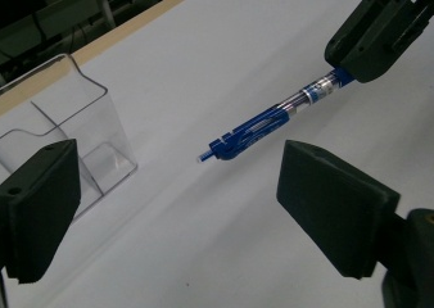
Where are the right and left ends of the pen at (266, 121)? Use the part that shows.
(347, 70) and (200, 163)
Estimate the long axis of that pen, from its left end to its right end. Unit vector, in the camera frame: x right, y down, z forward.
[0.84, -0.54, 0.11]
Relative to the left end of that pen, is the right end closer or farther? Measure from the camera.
farther
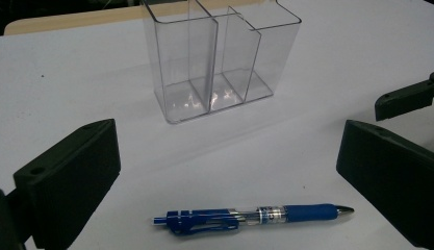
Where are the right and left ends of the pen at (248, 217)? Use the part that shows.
(353, 208) and (153, 224)
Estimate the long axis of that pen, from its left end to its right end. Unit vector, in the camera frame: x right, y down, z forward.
[0.99, -0.02, 0.14]
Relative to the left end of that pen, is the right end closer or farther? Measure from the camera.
farther
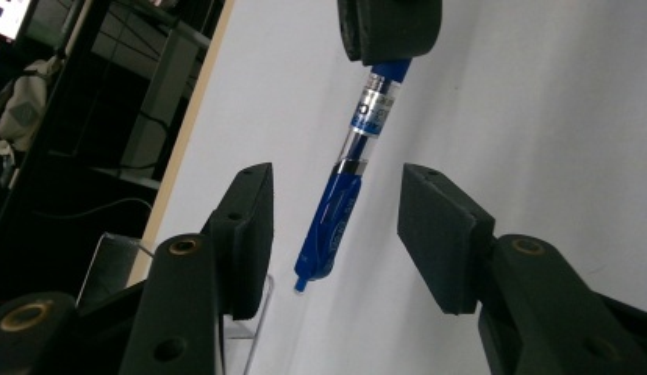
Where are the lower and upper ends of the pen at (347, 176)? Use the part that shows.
(301, 293) and (395, 54)
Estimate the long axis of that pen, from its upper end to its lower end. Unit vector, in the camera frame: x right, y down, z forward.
[-0.34, 0.90, 0.29]
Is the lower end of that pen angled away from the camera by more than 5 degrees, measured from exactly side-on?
yes
